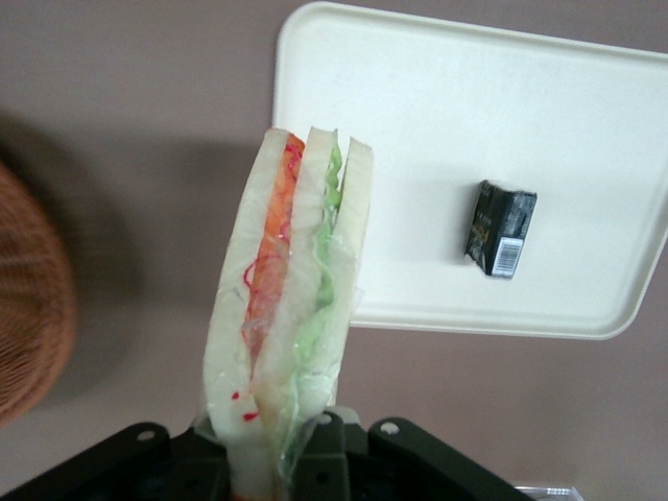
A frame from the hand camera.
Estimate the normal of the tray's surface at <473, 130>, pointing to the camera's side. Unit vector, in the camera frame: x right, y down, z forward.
x=0.07, y=0.31, z=-0.95
